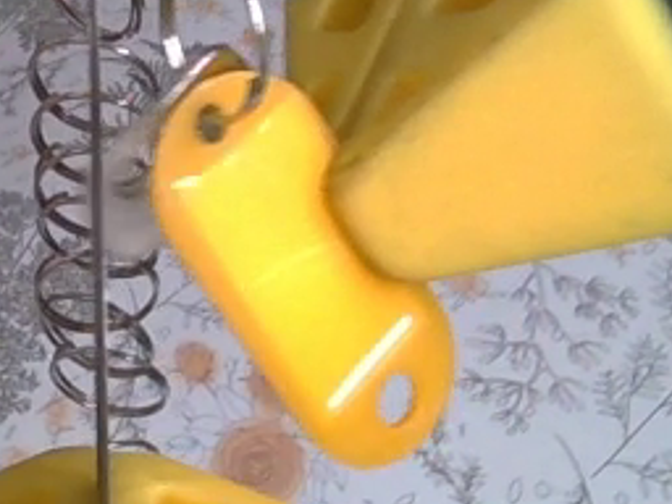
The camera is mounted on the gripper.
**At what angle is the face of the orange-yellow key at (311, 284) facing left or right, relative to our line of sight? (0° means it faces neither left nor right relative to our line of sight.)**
right by 36 degrees

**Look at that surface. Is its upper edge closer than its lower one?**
yes

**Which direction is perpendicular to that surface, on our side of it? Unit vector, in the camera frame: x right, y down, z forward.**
x=0.60, y=0.10, z=-0.80

